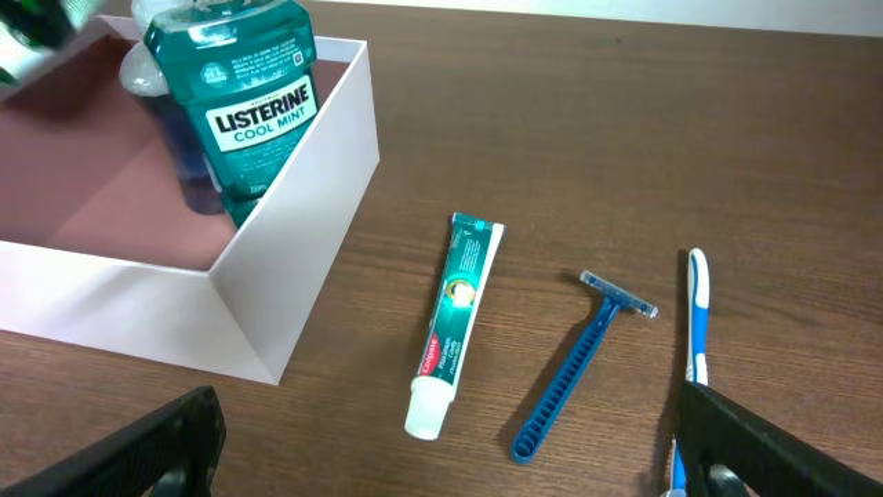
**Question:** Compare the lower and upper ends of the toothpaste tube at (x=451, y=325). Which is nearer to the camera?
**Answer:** lower

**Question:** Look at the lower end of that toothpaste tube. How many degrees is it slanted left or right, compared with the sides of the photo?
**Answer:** left by 15°

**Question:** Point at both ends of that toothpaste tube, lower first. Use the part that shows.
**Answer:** (x=420, y=438) and (x=481, y=219)

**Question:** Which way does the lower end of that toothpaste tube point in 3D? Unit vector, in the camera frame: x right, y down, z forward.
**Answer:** (-0.24, 0.70, -0.67)

